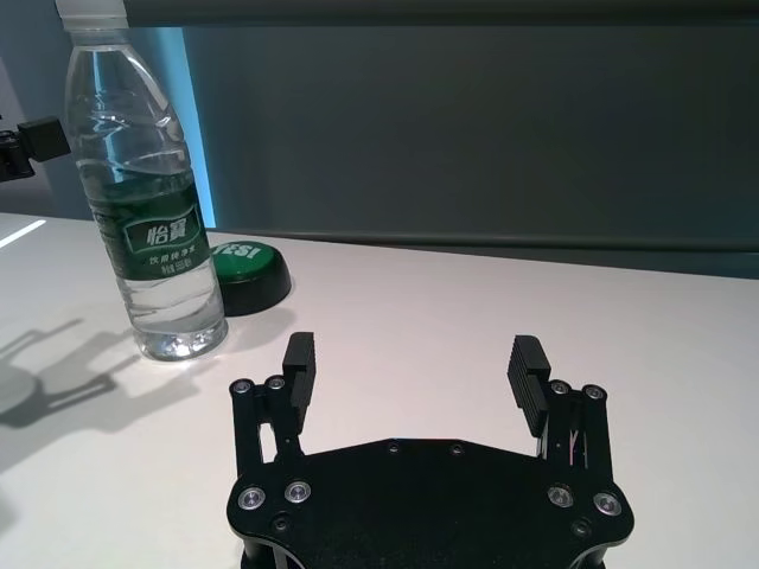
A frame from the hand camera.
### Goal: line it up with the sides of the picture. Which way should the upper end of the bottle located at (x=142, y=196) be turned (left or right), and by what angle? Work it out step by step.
Ends: upper (x=83, y=0); lower (x=190, y=356)
Result: Turn it right by 17 deg

